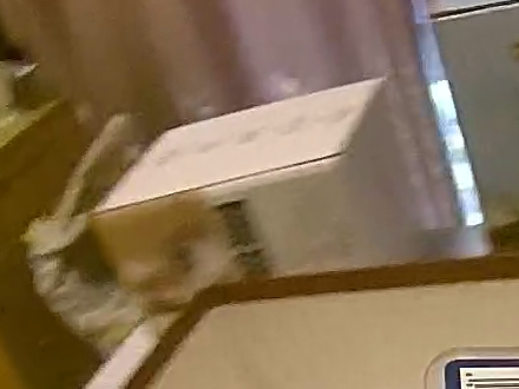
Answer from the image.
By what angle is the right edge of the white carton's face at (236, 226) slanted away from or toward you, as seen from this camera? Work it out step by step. Normal (right, down, forward): x=-0.31, y=0.43, z=-0.84
Result: toward by 22 degrees
